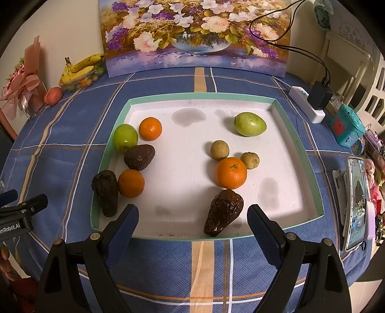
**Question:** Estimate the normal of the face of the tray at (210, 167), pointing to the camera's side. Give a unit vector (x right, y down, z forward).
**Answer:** [-0.02, -0.54, -0.84]

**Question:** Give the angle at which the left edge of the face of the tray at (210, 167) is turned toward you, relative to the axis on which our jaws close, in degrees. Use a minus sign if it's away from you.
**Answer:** -2

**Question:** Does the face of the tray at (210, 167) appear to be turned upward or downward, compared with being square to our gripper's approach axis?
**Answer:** upward

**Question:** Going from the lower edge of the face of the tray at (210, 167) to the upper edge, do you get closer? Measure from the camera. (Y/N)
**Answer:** N

